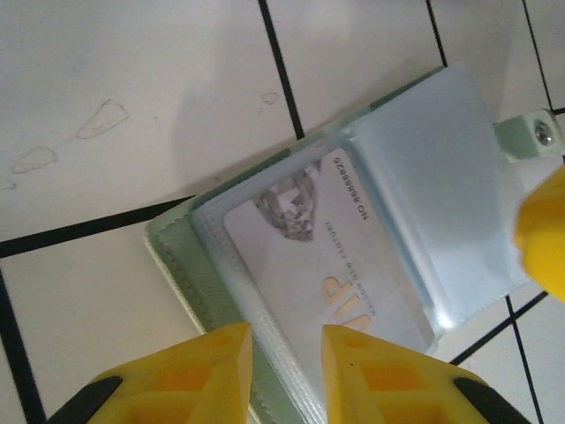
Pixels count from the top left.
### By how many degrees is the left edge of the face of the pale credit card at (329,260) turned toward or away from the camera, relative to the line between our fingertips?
toward by 29 degrees

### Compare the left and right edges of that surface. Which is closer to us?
left

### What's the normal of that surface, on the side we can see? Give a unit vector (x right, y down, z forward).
(0.48, -0.13, -0.87)

